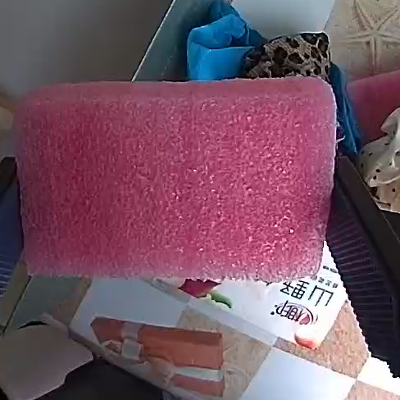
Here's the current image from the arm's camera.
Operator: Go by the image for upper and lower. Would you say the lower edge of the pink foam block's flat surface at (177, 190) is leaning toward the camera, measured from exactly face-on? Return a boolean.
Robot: false
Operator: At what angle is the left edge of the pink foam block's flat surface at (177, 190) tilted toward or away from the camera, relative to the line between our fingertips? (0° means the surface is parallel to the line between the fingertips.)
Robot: away by 4°
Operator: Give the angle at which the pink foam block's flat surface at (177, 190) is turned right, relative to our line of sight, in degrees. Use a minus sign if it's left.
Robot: -4
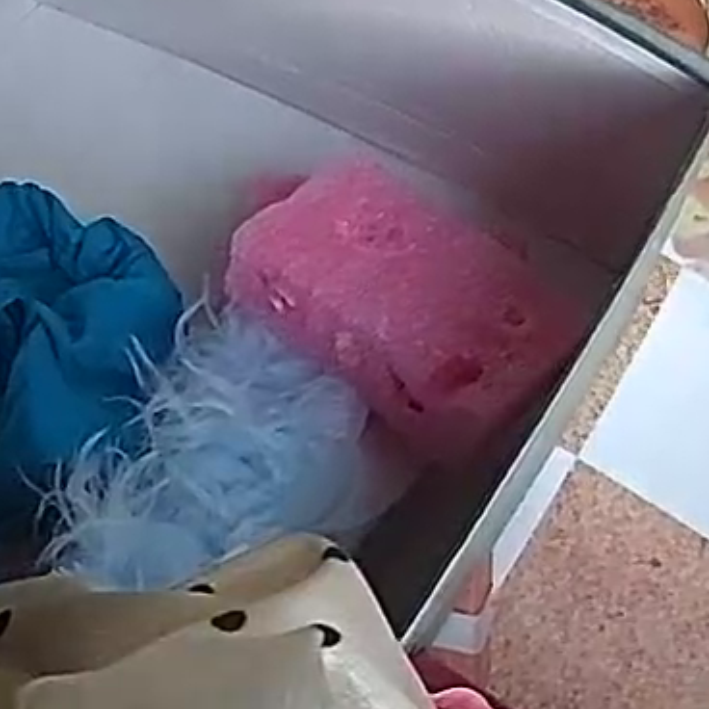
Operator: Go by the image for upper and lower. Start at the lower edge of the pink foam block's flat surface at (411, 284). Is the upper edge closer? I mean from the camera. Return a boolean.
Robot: false
